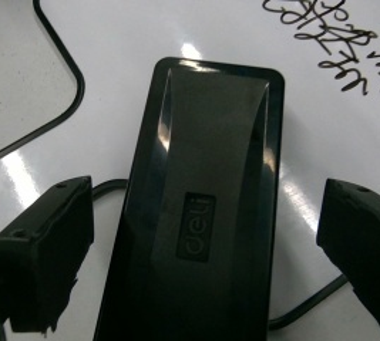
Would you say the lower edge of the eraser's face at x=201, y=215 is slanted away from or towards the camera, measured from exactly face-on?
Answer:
Towards
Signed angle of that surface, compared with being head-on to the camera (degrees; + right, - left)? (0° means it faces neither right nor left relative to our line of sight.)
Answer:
2
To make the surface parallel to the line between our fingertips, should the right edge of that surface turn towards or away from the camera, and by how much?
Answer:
Turn it 3 degrees away from the camera
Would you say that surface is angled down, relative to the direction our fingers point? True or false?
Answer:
False
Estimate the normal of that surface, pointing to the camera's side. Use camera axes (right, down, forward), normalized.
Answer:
x=0.00, y=-0.32, z=-0.95
